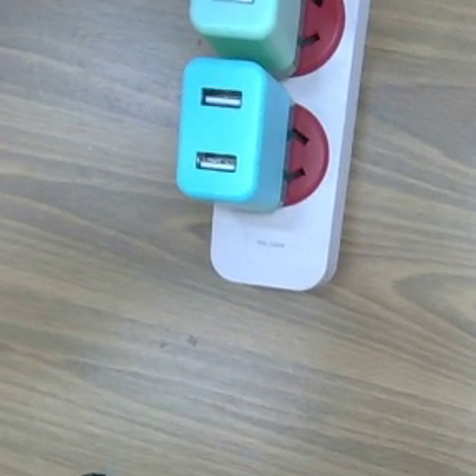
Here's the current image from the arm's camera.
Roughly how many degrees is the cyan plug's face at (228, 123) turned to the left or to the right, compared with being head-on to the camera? To the left by 10°.
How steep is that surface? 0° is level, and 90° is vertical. 5°.
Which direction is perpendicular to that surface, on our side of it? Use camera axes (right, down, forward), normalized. x=-0.16, y=-0.01, z=-0.99
